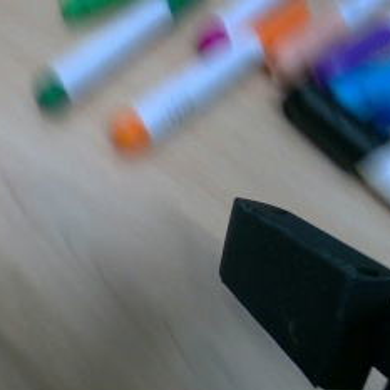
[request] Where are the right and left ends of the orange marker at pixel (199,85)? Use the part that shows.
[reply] (306,4) and (117,147)
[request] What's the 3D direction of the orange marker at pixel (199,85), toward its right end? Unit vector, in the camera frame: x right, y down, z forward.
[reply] (0.62, -0.58, 0.53)
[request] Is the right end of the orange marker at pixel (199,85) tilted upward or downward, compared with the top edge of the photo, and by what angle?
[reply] Up by 37 degrees.
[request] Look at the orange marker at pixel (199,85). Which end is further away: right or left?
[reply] Right.
